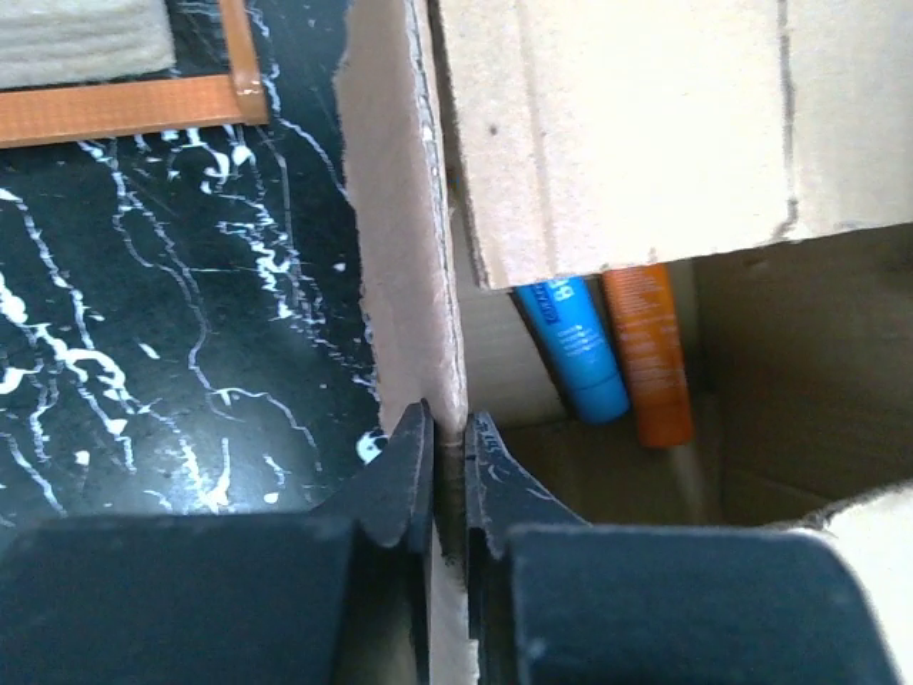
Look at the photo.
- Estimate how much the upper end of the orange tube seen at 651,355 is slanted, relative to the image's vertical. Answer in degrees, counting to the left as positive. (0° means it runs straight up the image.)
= 12
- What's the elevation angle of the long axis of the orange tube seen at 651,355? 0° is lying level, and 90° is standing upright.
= 3 deg
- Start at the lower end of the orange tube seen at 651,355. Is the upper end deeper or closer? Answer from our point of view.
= closer
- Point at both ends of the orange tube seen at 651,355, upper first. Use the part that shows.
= 632,265 and 670,447
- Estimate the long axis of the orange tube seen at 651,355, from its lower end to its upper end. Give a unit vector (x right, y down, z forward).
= x=-0.26, y=-0.95, z=-0.16
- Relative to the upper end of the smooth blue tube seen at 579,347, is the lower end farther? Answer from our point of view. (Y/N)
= Y
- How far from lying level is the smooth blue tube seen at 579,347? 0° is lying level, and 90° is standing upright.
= 7 deg
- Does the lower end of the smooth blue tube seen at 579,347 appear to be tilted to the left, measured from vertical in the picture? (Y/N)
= N
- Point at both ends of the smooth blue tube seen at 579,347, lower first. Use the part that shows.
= 609,421 and 549,274
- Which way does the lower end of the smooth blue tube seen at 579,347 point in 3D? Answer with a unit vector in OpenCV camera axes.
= x=0.42, y=0.87, z=0.26
